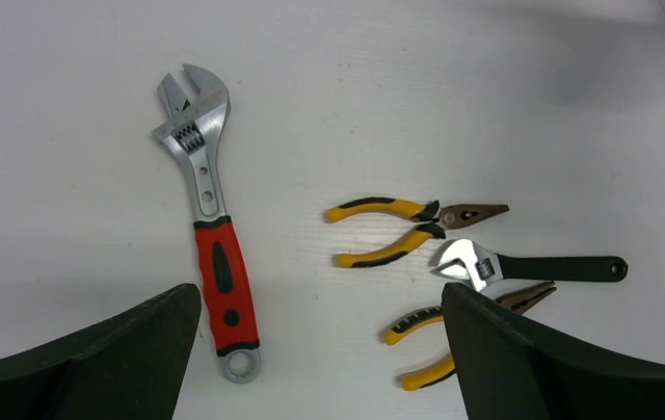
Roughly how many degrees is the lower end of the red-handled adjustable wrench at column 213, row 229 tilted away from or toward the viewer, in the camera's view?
7° toward.

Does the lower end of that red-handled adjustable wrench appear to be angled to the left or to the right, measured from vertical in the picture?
Right.

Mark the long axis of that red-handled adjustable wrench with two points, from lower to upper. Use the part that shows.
column 247, row 381 and column 179, row 65

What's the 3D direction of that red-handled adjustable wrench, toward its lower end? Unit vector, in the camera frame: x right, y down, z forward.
x=0.22, y=0.97, z=-0.10

